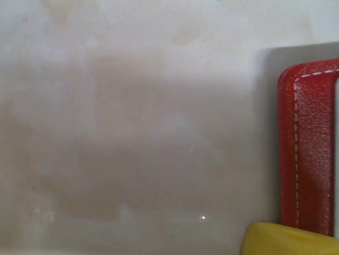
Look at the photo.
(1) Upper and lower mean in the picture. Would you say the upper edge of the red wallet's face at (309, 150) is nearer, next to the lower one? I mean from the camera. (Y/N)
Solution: Y
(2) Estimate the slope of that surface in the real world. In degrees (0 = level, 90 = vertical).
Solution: 17 degrees
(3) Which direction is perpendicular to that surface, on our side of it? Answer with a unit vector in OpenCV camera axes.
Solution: (-0.13, 0.20, -0.97)
